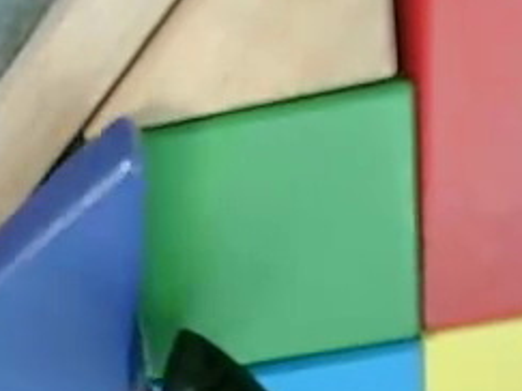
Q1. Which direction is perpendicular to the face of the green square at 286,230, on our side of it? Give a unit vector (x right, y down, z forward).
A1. (0.26, 0.44, -0.86)

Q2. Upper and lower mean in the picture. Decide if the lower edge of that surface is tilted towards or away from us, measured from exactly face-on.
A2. away

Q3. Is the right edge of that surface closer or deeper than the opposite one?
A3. deeper

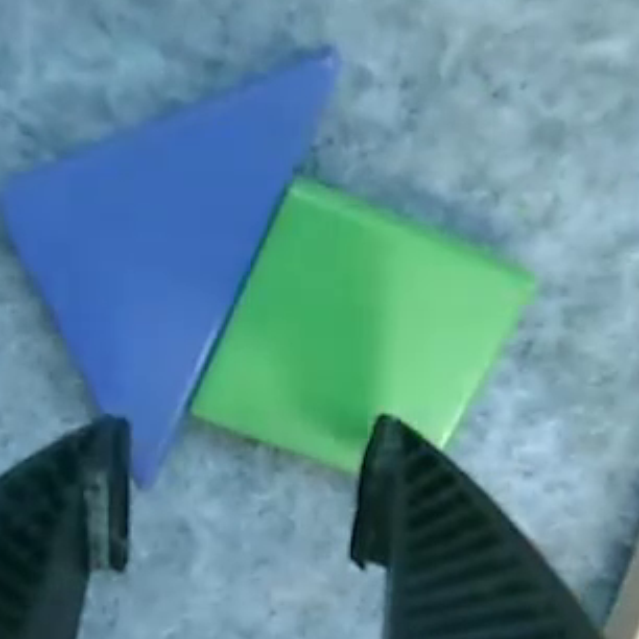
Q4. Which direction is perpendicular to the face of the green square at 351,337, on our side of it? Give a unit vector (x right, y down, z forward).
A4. (0.09, 0.36, -0.93)

